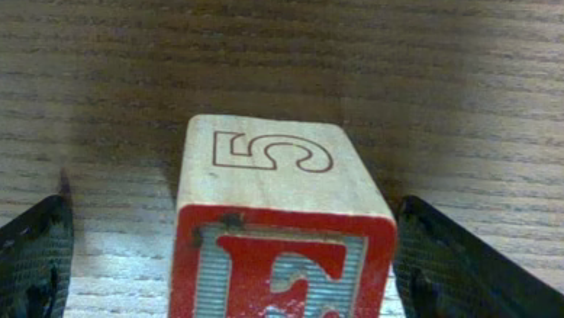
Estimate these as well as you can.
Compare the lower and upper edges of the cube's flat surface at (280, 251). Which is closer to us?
Upper.

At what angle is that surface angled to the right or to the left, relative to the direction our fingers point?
1° right.

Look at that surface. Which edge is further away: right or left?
Right.

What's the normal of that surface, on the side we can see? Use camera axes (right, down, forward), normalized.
[0.13, 0.46, -0.88]

